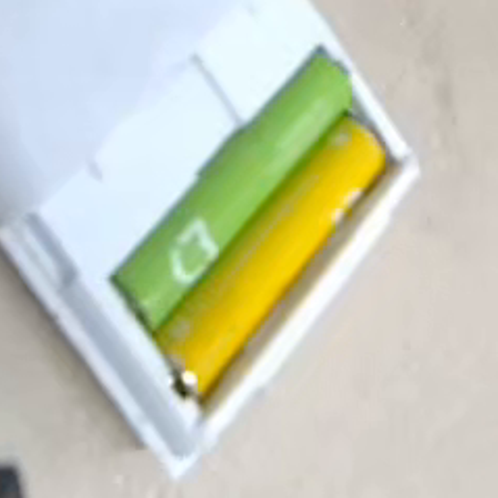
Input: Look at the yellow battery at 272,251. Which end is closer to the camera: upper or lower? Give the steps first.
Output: Ends: upper 369,130; lower 169,380
Axis, lower to upper (right, down, forward): [0.61, -0.68, 0.41]
Result: Lower.
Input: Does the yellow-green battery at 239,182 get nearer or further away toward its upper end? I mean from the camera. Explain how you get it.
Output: Ends: upper 343,64; lower 127,307
Axis, lower to upper (right, down, forward): [0.63, -0.67, 0.40]
Result: Further away.
